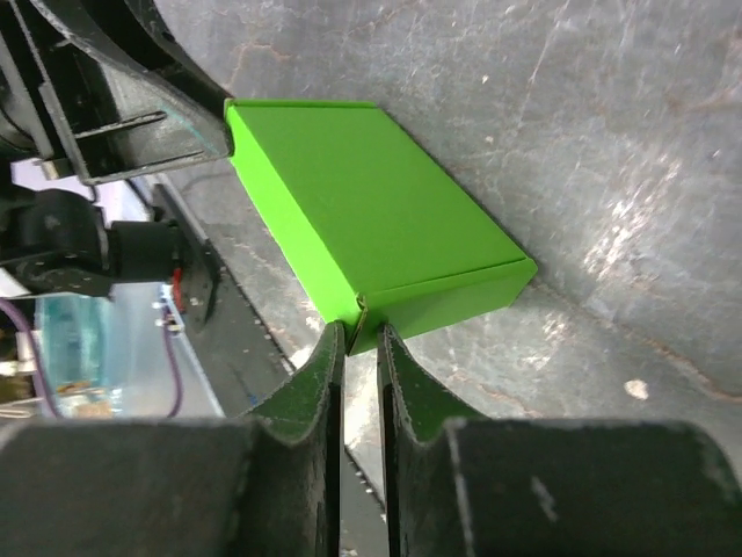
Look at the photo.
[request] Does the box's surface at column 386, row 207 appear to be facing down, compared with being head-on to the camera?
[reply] No
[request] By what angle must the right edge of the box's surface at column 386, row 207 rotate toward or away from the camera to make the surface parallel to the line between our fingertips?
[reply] Turn it toward the camera by 15°
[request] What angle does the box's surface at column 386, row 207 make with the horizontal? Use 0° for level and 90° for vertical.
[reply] 78°
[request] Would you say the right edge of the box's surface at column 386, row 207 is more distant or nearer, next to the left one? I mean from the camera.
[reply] More distant
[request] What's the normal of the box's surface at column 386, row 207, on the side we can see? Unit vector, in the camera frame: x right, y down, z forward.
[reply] x=0.27, y=-0.69, z=-0.67
